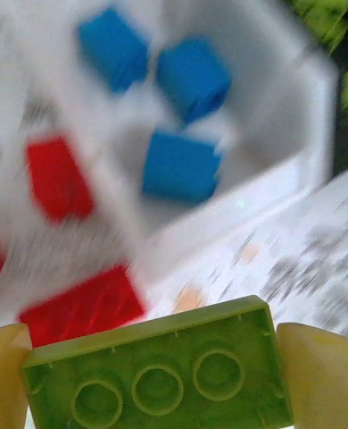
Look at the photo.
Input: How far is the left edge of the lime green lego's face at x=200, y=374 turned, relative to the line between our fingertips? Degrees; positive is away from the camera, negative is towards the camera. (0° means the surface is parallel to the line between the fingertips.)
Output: 0
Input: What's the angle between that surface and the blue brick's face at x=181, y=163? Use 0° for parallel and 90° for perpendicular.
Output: 14 degrees
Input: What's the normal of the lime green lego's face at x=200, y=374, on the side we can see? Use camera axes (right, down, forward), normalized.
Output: [0.06, 0.01, -1.00]
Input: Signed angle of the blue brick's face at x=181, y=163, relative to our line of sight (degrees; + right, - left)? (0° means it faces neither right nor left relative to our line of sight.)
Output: 9
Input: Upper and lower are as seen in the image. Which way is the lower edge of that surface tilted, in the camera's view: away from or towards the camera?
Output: towards
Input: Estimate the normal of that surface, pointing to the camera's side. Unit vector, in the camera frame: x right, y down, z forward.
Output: [0.13, -0.23, -0.97]
